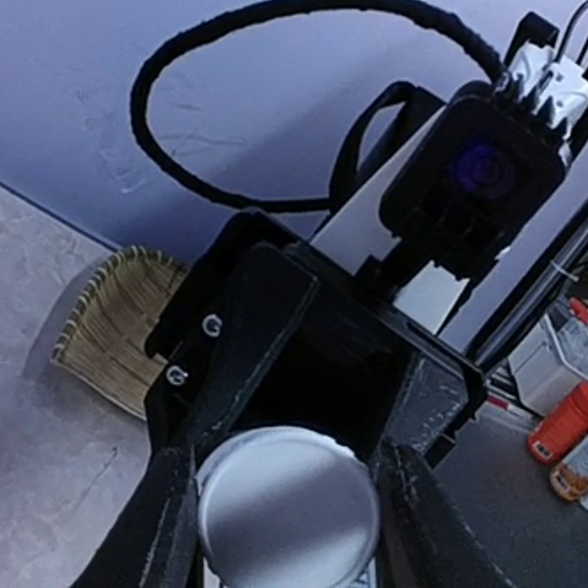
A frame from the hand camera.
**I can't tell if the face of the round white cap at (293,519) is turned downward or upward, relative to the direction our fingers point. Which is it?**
upward

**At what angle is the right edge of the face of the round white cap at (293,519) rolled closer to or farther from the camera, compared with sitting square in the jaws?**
5 degrees farther from the camera

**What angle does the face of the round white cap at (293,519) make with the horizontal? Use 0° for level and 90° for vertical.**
54 degrees

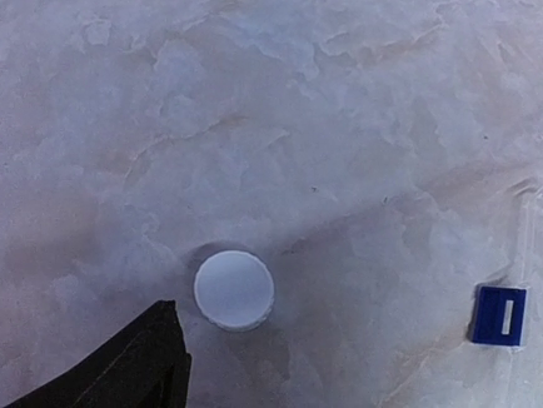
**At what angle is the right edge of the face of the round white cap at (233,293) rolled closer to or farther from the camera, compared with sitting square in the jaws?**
13 degrees farther from the camera

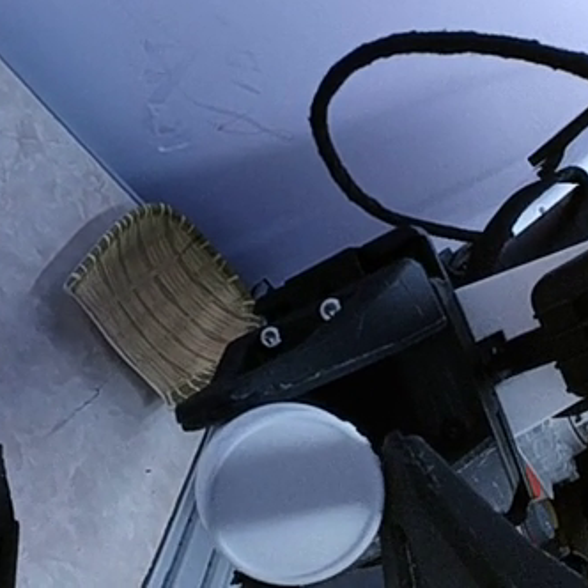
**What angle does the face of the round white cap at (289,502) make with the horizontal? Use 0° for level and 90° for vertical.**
60 degrees

